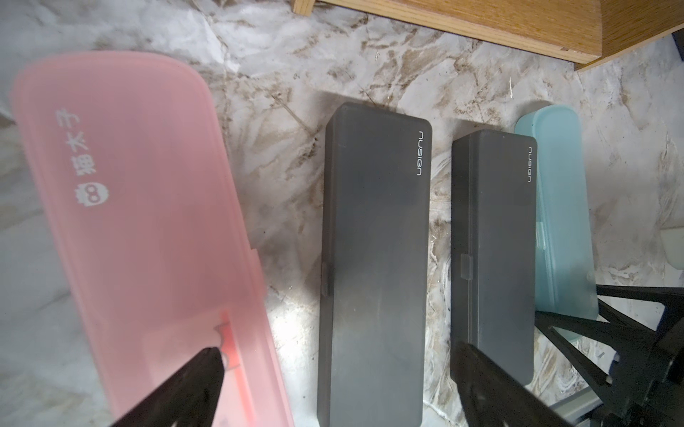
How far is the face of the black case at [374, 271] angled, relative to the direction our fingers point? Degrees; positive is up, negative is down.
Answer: 25
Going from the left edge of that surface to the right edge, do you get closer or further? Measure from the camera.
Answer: Further
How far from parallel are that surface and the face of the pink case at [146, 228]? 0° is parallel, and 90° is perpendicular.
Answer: 2 deg
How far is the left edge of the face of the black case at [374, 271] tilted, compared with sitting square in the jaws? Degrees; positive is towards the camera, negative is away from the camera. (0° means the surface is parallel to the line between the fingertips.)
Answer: 20
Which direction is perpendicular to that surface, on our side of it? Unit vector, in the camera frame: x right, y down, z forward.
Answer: [0.36, -0.01, -0.93]
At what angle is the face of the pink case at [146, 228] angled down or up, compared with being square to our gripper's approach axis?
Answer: 26 deg up
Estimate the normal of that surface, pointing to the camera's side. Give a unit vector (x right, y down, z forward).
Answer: [0.40, -0.01, -0.92]
